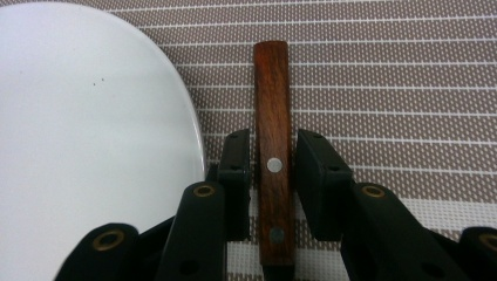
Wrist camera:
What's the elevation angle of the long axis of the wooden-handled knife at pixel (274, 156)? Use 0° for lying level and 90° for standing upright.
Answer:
1°.
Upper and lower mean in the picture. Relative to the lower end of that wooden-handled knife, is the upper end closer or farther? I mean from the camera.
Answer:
Farther.
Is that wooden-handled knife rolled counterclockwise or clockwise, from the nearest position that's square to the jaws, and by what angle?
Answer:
0°.
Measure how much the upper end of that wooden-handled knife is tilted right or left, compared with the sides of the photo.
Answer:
2° left.
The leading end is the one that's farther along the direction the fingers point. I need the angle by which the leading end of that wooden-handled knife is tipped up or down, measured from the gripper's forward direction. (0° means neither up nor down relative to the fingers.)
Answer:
57° up.
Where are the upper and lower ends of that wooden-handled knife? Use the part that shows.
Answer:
(271, 41) and (278, 279)
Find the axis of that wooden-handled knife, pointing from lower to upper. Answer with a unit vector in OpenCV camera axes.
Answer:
[0.00, -0.96, 0.27]
